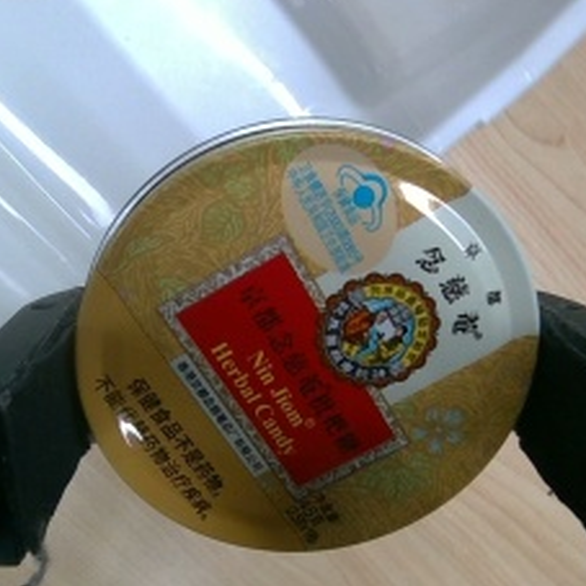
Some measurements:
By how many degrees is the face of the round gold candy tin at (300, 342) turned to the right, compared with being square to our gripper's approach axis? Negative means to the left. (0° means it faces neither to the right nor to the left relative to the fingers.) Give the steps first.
Normal (right, down, forward): x=0.10, y=0.28, z=-0.96
Fingers: x=-0.07, y=-0.31, z=0.95
Result: 2

